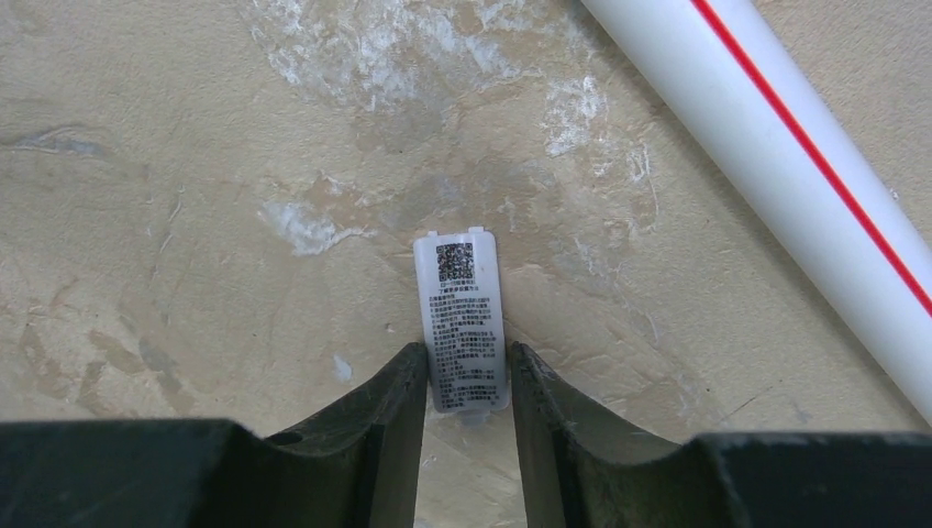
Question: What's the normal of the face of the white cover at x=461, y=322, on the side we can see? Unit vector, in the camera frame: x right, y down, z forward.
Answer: [-0.06, 0.19, -0.98]

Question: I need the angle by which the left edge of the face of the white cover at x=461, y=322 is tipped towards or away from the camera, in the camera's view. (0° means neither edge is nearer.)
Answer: 4° away.

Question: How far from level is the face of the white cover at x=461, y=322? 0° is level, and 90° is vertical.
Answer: 7°.

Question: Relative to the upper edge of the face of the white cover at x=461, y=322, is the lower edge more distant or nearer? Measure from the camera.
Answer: More distant.

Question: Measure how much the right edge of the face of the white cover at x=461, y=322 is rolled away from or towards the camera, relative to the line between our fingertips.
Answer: 3° towards.

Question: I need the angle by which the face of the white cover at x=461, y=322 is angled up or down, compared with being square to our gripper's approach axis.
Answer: 35° up.

